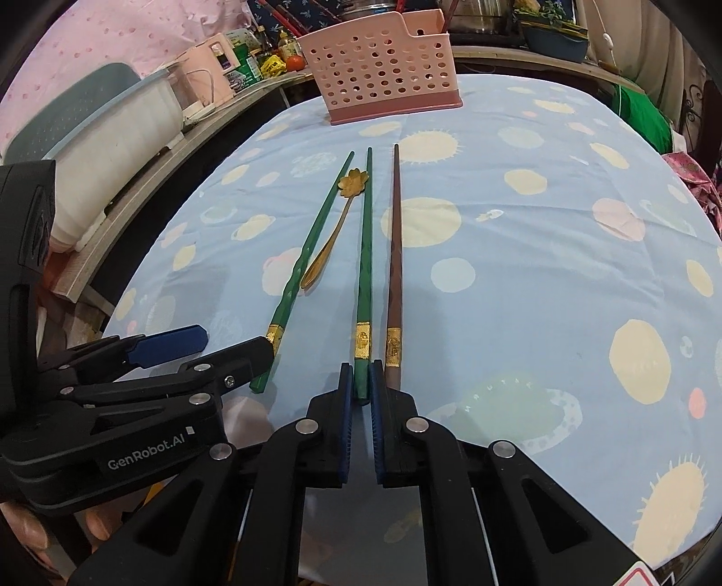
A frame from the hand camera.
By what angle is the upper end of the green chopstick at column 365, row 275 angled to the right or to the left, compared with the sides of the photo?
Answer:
2° right
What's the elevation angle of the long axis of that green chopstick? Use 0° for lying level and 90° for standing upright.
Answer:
1°
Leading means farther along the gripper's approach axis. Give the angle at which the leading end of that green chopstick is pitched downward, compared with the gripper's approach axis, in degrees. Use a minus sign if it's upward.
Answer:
-41
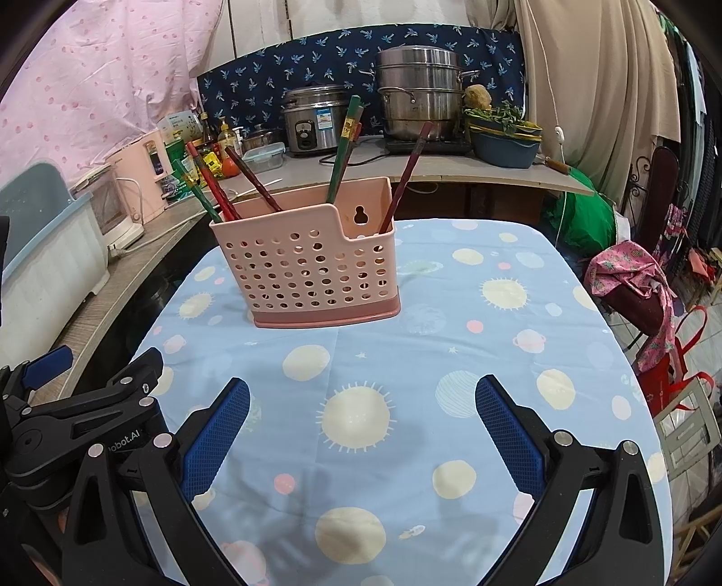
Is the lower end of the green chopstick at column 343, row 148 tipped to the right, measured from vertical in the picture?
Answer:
no
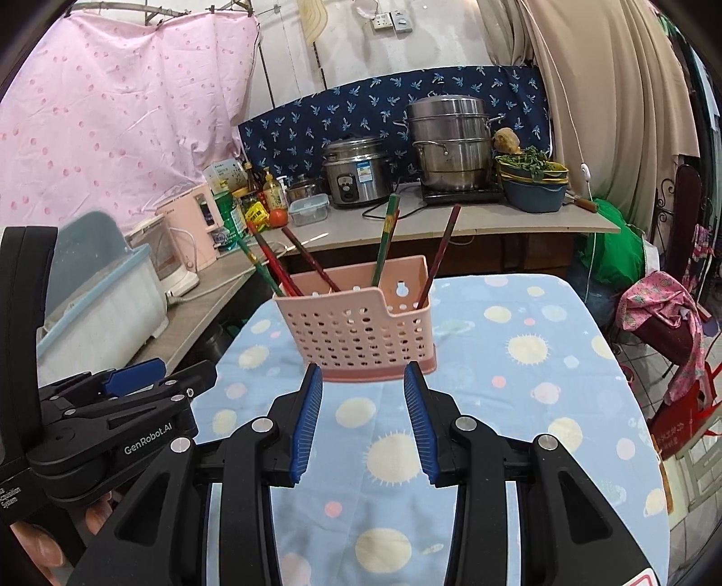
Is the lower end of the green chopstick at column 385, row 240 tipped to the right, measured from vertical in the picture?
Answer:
no
